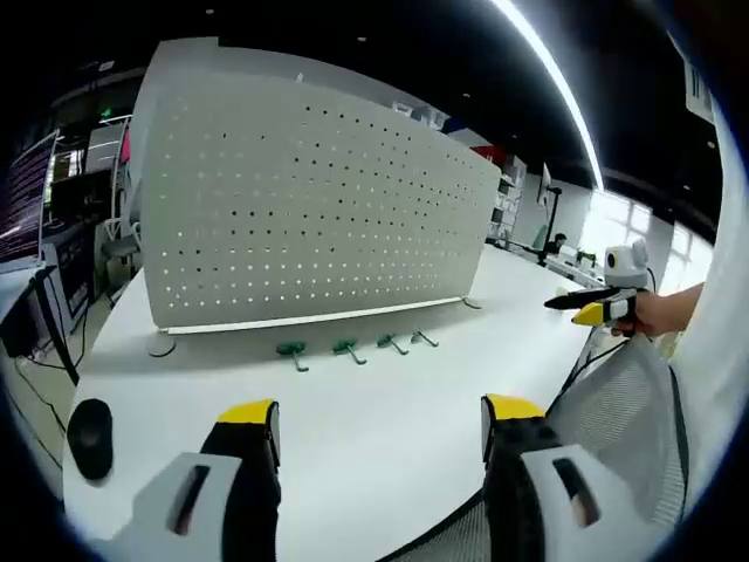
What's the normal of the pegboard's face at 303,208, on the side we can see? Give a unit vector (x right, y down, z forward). (0.53, 0.39, -0.75)
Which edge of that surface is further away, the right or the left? Right
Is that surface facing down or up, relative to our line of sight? Down
